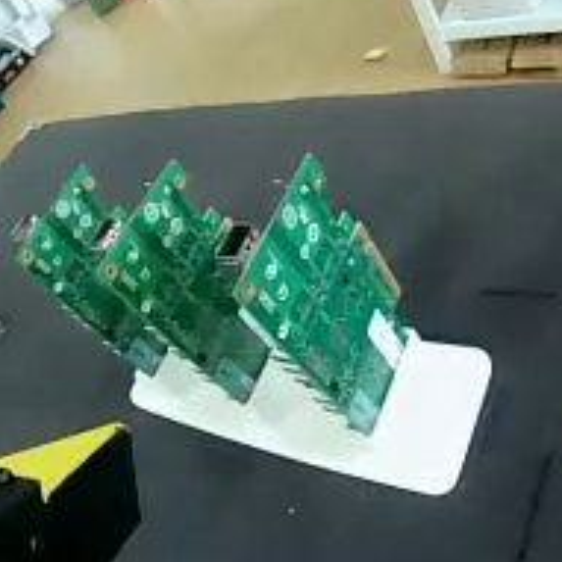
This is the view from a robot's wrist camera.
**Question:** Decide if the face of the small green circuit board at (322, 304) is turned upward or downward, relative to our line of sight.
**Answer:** Downward

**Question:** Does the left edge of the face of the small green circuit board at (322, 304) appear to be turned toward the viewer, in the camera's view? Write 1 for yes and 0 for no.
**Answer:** 1

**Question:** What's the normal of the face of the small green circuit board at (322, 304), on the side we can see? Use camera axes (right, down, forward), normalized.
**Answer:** (0.78, 0.09, -0.61)

